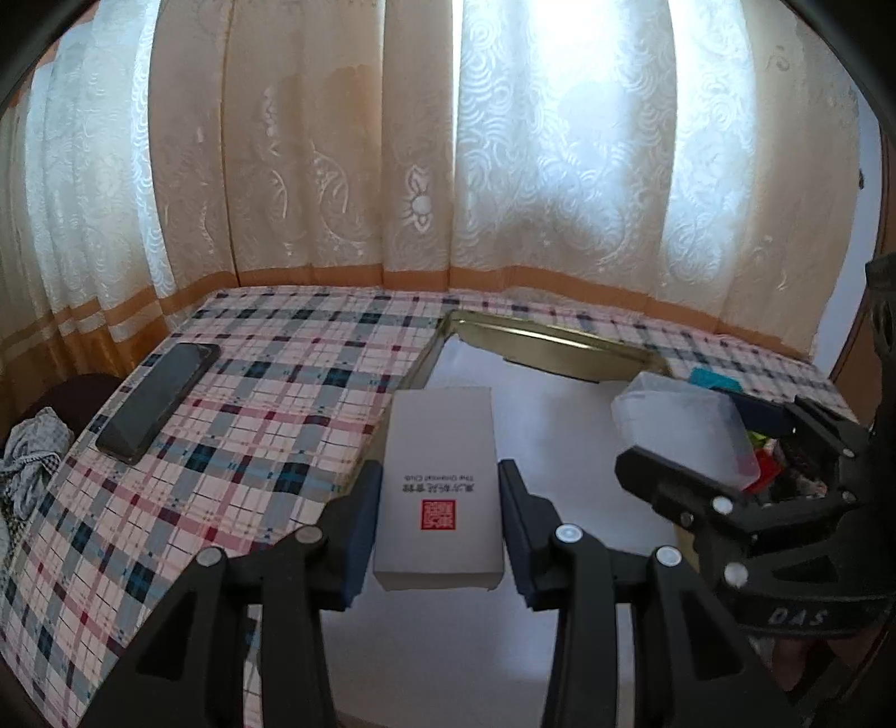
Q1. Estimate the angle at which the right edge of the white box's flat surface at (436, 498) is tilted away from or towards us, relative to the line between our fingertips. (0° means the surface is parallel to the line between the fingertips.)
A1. 4 deg towards.

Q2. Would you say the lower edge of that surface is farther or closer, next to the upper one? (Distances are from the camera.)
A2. Closer.

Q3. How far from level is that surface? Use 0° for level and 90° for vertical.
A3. 10 deg.

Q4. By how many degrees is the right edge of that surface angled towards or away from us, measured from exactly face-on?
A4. 3 deg towards.

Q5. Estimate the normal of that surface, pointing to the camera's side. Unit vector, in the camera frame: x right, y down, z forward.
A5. [-0.03, -0.72, -0.70]

